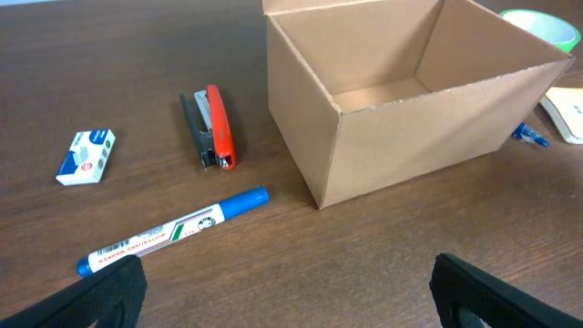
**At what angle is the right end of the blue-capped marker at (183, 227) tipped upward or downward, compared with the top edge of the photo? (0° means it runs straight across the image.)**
up by 21 degrees

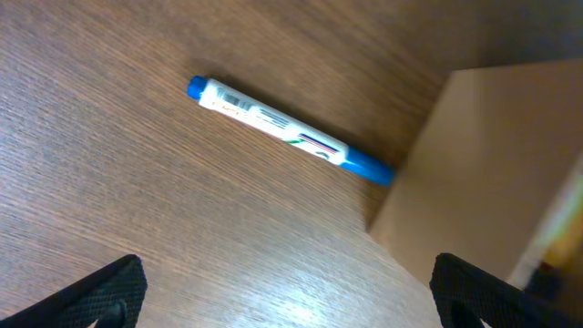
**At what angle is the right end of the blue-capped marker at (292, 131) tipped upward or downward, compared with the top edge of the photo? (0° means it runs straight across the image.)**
down by 25 degrees

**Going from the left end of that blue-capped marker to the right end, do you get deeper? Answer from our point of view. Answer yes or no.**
yes

